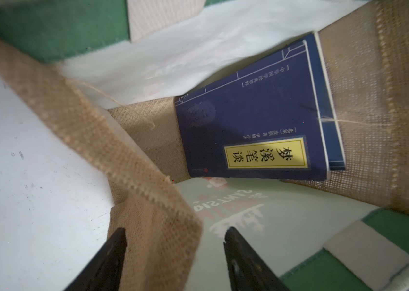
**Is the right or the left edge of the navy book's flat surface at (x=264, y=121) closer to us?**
Right.

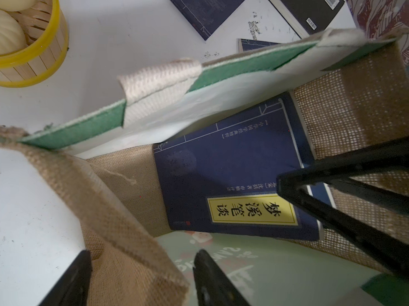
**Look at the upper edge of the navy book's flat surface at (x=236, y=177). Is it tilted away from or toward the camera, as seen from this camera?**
Toward.

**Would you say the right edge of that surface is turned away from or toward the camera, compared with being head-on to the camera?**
Toward.

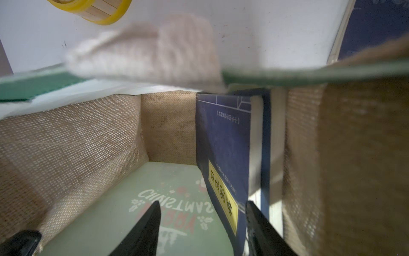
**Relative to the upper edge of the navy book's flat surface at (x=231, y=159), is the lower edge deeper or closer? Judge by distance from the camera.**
Deeper.

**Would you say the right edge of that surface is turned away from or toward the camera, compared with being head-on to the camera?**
Toward.

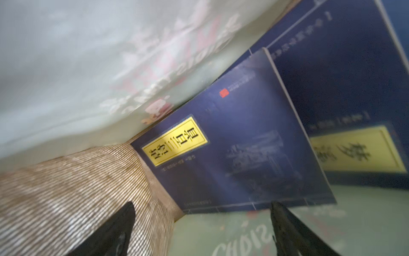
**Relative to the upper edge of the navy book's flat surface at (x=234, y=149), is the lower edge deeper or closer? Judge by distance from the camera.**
Deeper.

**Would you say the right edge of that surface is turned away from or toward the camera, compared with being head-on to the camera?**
Toward.

